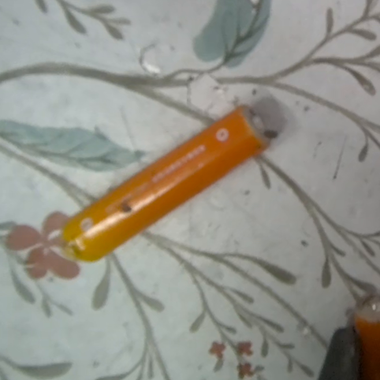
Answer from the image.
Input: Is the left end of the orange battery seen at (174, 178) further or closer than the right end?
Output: Further.
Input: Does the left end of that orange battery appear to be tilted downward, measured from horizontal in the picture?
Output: Yes.
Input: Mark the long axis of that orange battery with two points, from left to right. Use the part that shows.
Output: (66, 251) and (260, 120)
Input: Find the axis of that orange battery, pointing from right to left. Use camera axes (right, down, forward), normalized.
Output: x=-0.76, y=0.52, z=0.38
